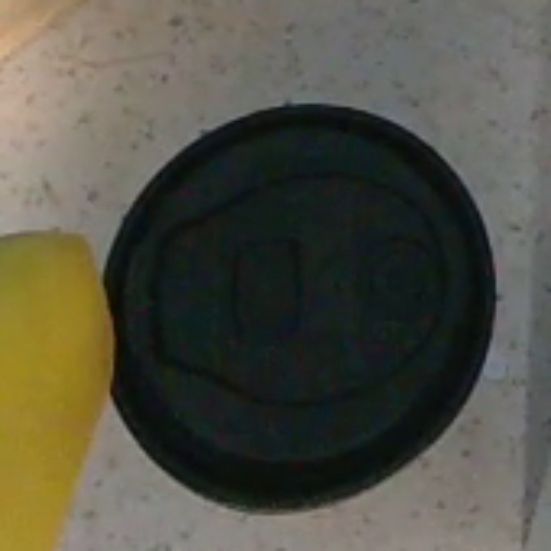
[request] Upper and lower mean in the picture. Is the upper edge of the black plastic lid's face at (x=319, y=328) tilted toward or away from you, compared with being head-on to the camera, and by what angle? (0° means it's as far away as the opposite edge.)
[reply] 7 degrees away.
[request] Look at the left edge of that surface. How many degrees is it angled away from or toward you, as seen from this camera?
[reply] 1 degree away.
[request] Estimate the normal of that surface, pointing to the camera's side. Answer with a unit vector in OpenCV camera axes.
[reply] (-0.04, -0.17, -0.99)
